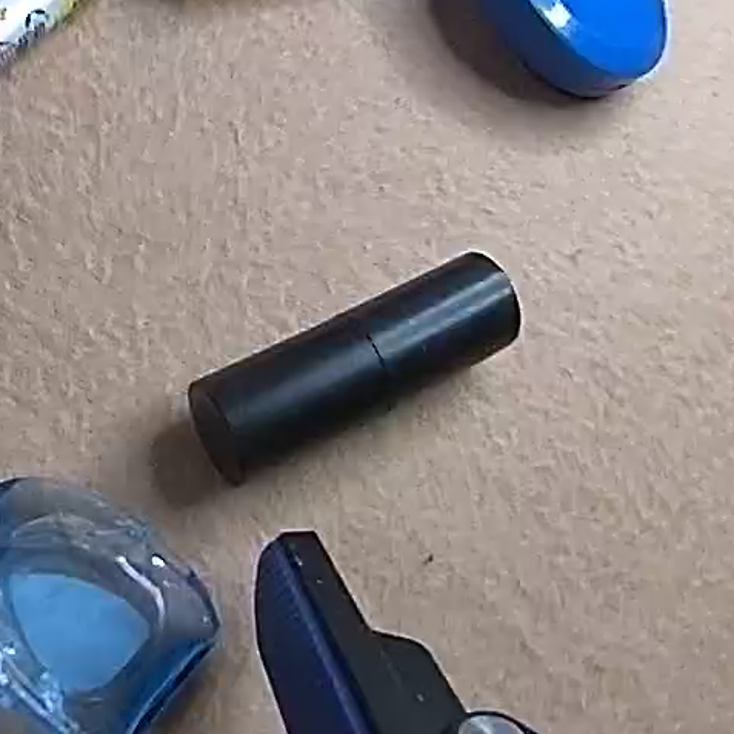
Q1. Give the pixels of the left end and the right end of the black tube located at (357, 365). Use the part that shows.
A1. (200, 444) and (512, 282)

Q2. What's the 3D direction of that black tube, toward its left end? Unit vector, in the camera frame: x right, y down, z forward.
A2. x=-0.82, y=0.41, z=-0.40

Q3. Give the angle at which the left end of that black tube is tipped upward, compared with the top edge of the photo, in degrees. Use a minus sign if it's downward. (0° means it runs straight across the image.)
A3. -27

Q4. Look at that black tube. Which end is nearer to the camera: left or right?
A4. Left

